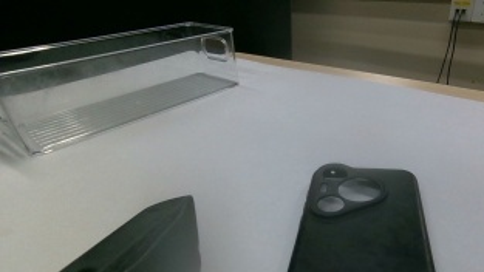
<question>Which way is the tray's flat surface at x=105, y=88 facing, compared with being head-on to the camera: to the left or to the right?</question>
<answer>to the right</answer>
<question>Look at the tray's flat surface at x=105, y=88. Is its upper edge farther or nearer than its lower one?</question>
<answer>nearer</answer>
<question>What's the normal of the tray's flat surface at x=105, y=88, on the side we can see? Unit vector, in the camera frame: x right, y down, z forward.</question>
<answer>[0.64, 0.29, -0.71]</answer>
